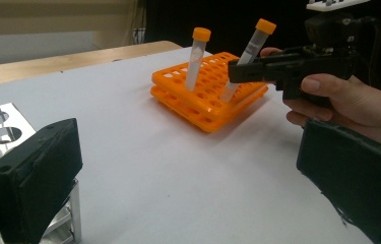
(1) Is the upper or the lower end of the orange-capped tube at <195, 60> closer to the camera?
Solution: upper
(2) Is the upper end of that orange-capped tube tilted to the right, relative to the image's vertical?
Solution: yes
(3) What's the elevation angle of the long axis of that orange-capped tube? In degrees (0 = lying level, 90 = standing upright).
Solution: 87°
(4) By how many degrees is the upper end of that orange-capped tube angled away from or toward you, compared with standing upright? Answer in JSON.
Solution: {"direction": "away", "degrees": 1}
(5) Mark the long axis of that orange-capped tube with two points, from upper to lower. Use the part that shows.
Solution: <203, 27> and <188, 90>
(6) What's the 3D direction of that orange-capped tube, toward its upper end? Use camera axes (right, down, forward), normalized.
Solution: [0.22, -0.80, -0.56]
